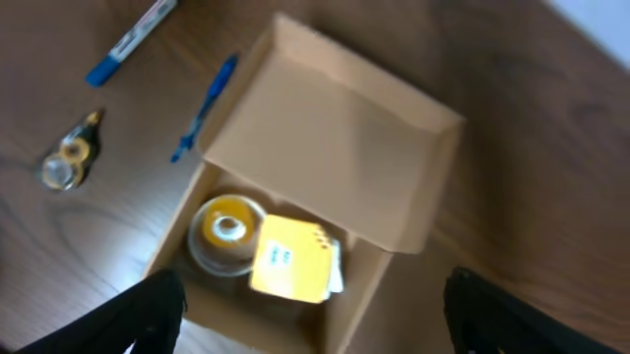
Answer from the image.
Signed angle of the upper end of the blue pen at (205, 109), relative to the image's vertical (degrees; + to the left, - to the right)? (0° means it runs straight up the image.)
-29
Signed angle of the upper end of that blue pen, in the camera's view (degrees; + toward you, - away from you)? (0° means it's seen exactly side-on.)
-2
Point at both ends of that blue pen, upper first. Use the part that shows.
(235, 54) and (175, 163)
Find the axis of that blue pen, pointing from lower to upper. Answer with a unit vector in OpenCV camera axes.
[0.48, -0.88, 0.02]
